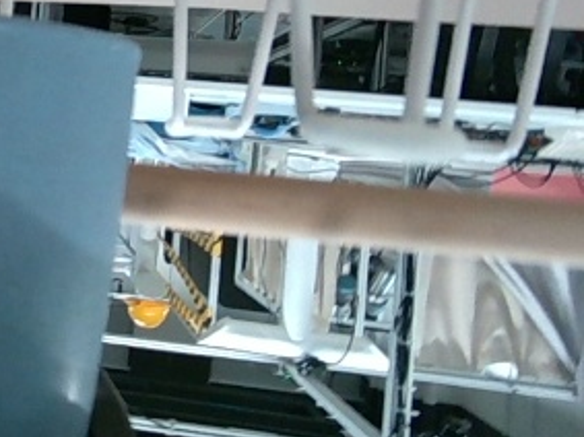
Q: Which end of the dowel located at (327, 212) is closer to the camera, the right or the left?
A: the left end
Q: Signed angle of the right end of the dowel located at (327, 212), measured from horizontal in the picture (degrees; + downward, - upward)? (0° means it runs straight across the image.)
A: 5
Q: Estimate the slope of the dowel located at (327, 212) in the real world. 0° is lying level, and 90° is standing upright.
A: 1°
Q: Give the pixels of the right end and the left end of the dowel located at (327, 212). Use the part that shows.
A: (583, 234) and (123, 195)
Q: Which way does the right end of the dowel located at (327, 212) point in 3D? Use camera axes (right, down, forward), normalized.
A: x=0.95, y=0.06, z=0.30
